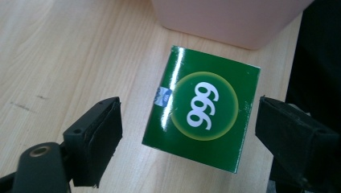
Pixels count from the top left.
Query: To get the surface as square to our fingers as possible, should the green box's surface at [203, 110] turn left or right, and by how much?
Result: Turn it right by 4 deg.
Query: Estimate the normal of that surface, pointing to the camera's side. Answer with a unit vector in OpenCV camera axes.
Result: (-0.06, -0.16, -0.99)
